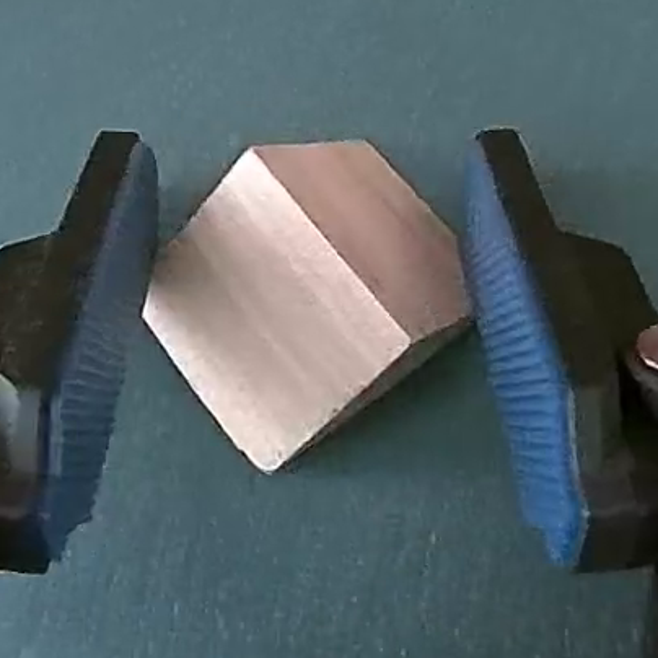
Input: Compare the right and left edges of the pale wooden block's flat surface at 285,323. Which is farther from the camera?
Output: The left edge.
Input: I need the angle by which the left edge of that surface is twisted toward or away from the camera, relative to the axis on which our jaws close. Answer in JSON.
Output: {"direction": "away", "degrees": 29}
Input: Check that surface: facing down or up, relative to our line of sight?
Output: Down.
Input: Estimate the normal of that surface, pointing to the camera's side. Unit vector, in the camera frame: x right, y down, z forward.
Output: [-0.47, 0.20, -0.86]
